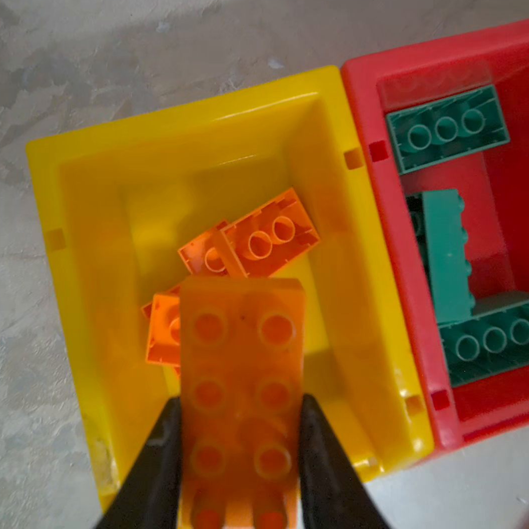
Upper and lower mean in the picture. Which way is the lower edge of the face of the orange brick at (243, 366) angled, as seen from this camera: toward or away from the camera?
away from the camera

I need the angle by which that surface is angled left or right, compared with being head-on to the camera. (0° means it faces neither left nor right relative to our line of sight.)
right by 1°

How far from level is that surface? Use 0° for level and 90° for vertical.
5°

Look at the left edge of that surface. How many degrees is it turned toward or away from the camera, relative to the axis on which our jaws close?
away from the camera by 1°

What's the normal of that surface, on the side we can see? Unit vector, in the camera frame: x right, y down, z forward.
x=0.08, y=0.16, z=-0.98

